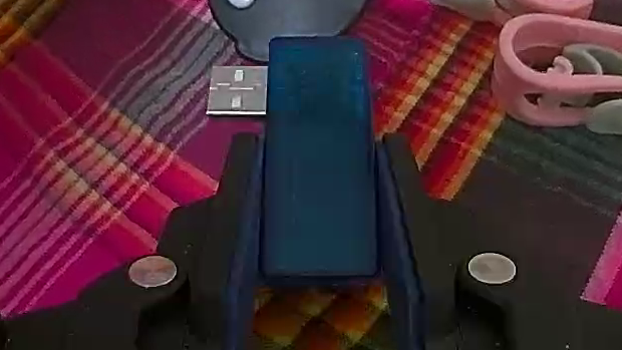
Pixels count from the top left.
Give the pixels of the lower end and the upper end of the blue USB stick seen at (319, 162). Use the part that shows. (316, 288) and (322, 35)
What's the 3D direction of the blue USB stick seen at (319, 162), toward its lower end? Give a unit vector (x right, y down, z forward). [-0.03, 0.93, -0.38]
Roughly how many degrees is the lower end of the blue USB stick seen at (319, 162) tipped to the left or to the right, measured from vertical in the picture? left by 1°
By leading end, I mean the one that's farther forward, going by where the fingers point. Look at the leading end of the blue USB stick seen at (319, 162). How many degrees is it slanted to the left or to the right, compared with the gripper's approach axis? right by 2°
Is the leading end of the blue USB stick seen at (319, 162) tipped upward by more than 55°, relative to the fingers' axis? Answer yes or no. no
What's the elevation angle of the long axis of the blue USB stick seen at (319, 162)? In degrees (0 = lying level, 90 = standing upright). 2°
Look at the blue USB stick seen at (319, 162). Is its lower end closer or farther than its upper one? closer
